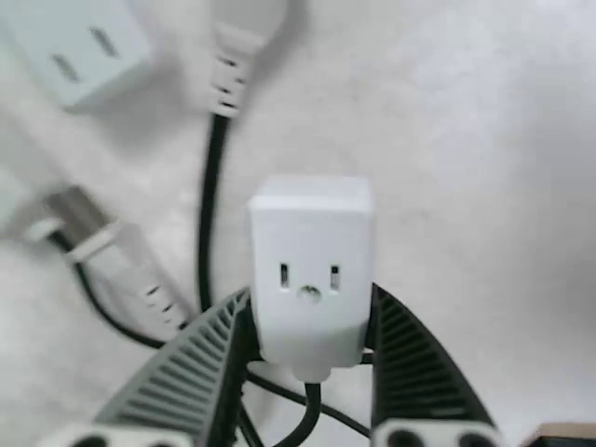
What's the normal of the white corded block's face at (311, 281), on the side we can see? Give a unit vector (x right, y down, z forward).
[-0.07, 0.41, -0.91]
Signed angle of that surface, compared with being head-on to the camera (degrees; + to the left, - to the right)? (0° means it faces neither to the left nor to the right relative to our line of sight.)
3
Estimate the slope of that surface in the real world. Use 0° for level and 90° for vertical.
5°
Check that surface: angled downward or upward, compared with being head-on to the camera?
down
